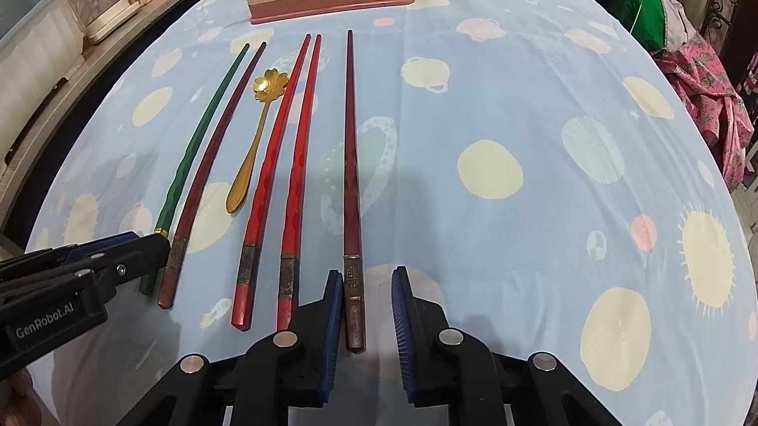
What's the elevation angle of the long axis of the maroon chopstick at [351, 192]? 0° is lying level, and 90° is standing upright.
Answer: 0°.
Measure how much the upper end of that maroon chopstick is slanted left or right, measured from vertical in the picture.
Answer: Left by 1°.
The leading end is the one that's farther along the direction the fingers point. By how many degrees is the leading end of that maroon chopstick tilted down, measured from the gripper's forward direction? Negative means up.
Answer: -44
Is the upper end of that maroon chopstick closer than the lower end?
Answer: Nope.
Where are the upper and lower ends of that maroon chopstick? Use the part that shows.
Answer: [350, 30] and [355, 354]
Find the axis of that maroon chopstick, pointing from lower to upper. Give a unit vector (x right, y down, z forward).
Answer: (-0.06, -0.87, 0.50)
